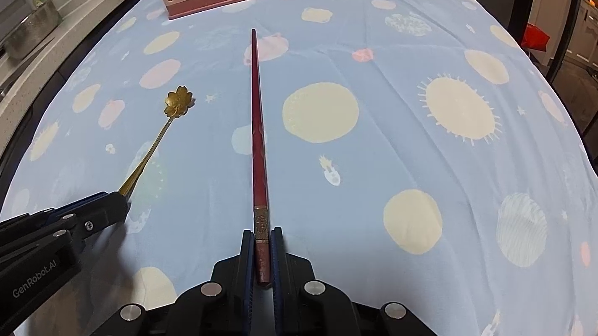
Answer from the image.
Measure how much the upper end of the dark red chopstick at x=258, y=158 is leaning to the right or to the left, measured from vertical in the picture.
to the left by 2 deg

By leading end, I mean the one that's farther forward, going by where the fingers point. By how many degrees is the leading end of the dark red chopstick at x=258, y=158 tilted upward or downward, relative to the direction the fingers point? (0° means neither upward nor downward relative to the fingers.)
upward by 42 deg

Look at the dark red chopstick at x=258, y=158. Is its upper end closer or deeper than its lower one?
deeper

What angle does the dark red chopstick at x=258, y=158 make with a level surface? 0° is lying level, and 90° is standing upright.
1 deg

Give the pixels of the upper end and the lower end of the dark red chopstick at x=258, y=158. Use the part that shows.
x=253, y=29 and x=264, y=287

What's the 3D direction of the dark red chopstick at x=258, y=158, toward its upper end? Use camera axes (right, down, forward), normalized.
(-0.12, -0.83, 0.55)

